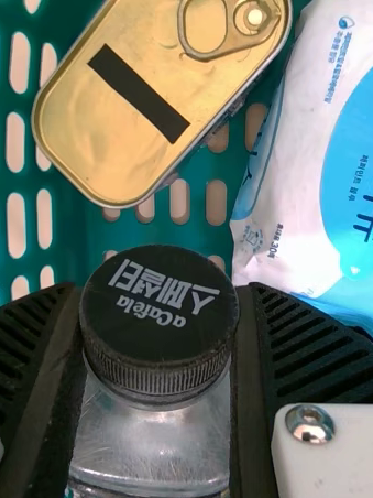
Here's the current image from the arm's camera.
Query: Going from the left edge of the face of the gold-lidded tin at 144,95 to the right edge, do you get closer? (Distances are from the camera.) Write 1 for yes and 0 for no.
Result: 1
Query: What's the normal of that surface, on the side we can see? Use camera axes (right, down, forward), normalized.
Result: x=-0.14, y=0.20, z=-0.97
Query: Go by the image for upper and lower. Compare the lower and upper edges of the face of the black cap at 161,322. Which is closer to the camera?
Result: The lower edge.
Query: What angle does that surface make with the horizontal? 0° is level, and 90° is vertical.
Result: 55 degrees.
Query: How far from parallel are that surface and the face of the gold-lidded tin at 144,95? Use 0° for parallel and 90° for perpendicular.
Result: 55 degrees.
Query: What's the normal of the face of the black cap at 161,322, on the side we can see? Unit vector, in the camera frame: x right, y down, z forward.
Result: x=0.04, y=-0.67, z=-0.74
